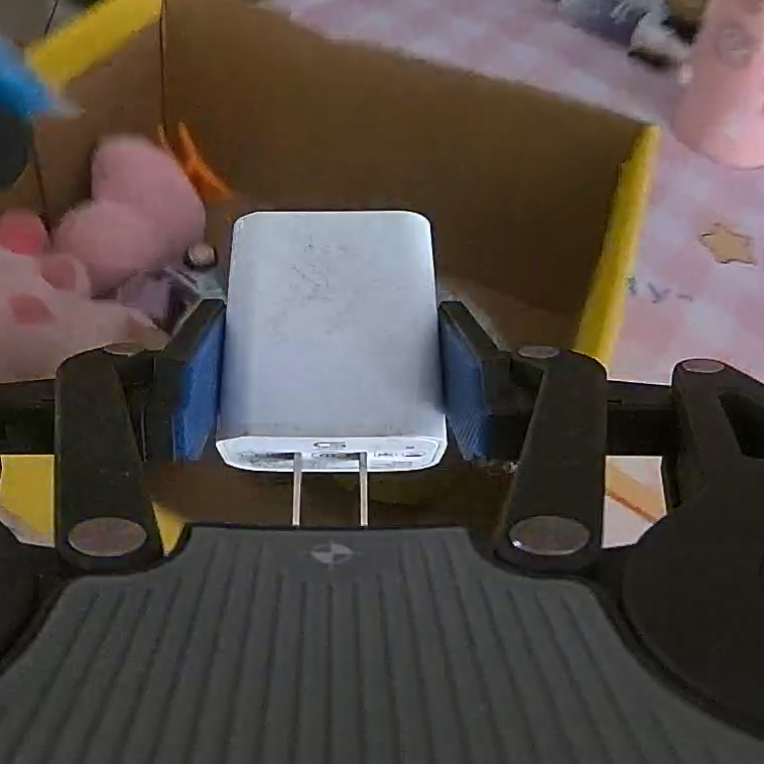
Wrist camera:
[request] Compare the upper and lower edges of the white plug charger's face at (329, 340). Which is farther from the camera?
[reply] Upper
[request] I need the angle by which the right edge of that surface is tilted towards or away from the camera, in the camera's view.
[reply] 0 degrees
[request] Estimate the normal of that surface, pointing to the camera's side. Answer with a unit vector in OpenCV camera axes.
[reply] (0.05, -0.37, -0.93)
